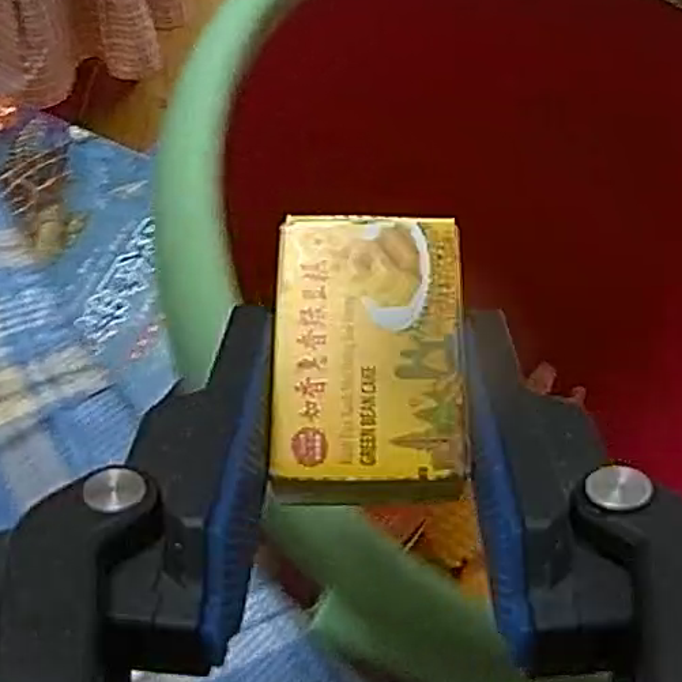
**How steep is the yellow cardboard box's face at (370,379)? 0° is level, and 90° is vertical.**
14 degrees

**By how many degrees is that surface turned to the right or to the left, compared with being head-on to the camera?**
right by 5 degrees

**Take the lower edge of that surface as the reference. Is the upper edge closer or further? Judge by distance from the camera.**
further

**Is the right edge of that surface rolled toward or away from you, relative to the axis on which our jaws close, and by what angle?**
away by 4 degrees

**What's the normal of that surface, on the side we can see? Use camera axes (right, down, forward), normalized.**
x=0.05, y=-0.30, z=-0.95

